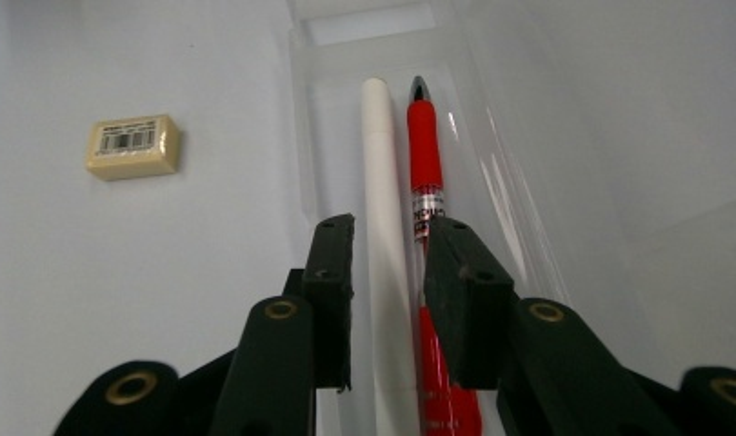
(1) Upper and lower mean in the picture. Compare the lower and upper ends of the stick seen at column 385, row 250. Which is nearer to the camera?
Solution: the lower end
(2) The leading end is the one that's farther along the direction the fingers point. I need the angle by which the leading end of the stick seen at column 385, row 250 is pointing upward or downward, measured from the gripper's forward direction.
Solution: upward by 50°
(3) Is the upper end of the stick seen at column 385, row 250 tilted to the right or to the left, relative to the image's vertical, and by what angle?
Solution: to the left by 4°
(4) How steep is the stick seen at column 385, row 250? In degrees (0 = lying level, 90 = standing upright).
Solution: 1°
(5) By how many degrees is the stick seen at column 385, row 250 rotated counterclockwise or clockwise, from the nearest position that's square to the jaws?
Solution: counterclockwise by 3°
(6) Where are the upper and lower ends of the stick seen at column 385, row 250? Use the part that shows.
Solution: column 374, row 78 and column 398, row 435
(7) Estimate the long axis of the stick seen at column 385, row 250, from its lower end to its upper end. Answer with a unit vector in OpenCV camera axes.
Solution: (-0.05, -0.93, 0.37)
